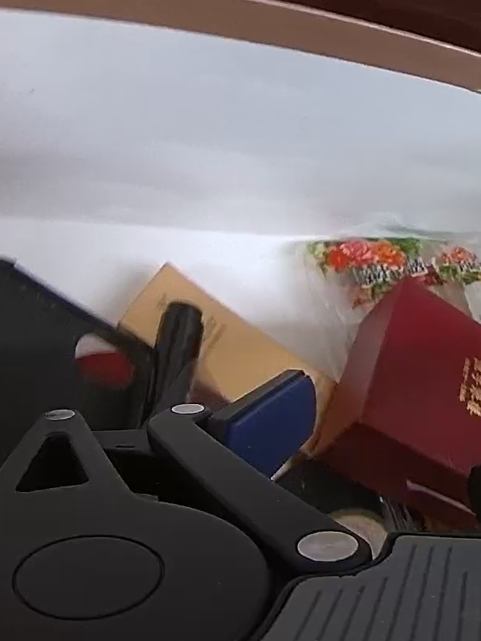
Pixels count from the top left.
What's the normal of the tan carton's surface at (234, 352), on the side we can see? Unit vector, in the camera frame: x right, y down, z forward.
x=0.27, y=-0.41, z=-0.87

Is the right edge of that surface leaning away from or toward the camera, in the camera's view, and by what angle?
16 deg away

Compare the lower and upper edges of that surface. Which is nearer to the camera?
lower

